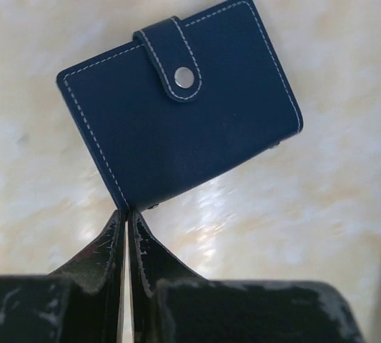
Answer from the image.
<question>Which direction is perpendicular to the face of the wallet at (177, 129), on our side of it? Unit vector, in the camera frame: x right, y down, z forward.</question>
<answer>x=0.35, y=0.05, z=-0.94</answer>
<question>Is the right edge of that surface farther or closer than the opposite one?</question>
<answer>Farther.</answer>
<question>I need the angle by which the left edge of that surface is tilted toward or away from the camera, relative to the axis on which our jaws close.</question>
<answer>Toward by 10 deg.</answer>
